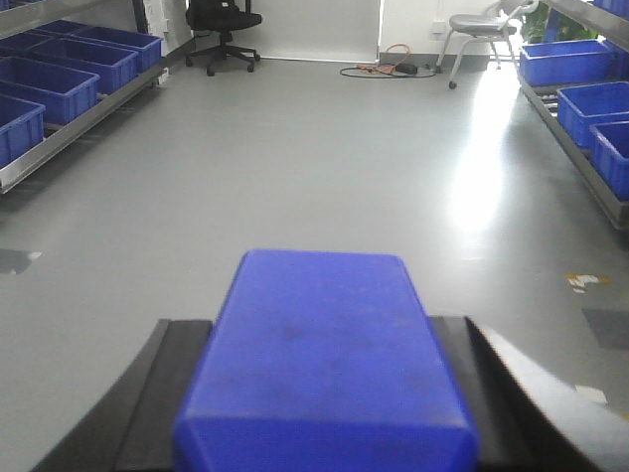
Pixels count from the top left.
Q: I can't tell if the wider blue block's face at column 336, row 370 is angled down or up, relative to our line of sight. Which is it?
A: up
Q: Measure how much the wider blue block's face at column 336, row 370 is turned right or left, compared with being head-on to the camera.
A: 4 deg right
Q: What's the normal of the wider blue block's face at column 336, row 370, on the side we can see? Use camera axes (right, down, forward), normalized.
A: [0.02, -0.91, -0.41]
